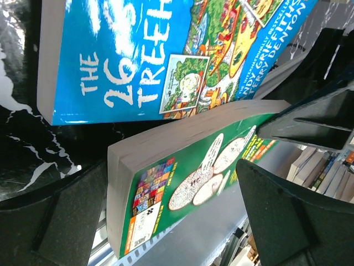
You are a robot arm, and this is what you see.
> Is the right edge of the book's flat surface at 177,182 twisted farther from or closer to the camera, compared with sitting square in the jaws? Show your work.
Normal (right, down, forward): (0.62, 0.54, -0.57)
Line between the fingertips: (1.00, 0.01, 0.00)
Result: farther
